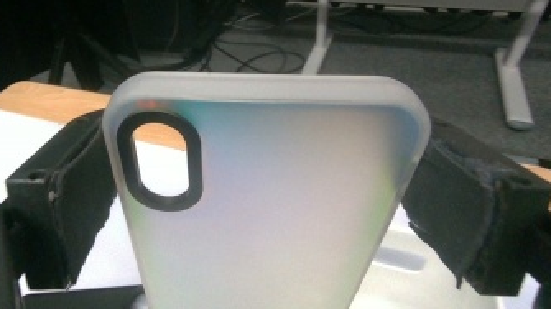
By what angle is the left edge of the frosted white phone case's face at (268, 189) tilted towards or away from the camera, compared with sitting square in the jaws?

3 degrees away

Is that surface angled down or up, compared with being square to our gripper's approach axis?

Down

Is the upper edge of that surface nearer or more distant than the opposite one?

Nearer

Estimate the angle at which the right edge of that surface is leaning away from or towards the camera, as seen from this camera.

5 degrees away

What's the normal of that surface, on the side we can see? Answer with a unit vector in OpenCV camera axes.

[0.08, 0.62, -0.78]

